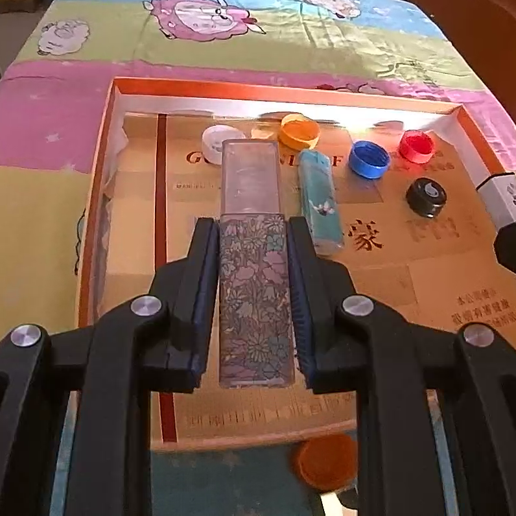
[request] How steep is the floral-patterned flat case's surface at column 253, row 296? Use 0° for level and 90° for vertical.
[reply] 10°
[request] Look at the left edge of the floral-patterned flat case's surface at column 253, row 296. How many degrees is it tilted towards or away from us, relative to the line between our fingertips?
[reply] towards us by 5°
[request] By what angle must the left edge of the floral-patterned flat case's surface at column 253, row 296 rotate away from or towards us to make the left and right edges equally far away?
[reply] turn it away from us by 6°
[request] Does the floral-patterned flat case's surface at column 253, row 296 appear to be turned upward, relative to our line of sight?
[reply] yes
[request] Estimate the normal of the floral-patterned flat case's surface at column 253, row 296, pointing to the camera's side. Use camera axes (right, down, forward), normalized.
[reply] (0.12, -0.35, -0.93)
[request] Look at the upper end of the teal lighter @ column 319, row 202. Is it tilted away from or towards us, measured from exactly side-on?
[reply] away from us
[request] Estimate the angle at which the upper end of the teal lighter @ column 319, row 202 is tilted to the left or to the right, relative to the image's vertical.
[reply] to the left by 10°
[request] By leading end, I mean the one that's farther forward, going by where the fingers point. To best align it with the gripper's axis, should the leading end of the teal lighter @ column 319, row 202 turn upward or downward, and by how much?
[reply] turn it downward by 22°
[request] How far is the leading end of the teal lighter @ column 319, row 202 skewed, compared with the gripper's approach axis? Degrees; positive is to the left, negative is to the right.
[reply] 0
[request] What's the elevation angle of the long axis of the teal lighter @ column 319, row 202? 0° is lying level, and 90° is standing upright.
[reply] 5°
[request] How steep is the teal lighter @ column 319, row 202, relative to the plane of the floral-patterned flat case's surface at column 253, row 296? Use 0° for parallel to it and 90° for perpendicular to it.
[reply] 13°
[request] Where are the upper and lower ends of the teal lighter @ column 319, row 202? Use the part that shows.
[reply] column 310, row 148 and column 328, row 255
